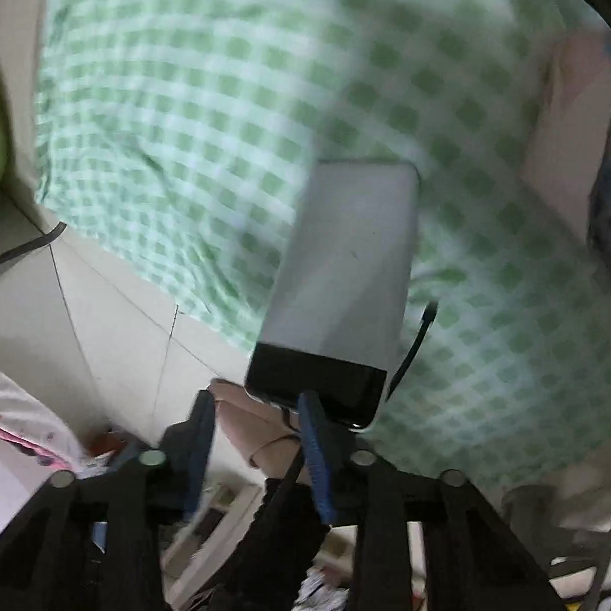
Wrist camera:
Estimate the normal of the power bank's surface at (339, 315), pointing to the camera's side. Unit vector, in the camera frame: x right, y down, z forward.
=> (-0.24, -0.19, -0.95)
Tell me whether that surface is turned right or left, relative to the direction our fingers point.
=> Left
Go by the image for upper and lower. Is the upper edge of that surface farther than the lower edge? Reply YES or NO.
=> YES
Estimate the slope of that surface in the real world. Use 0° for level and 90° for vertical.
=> 49 deg
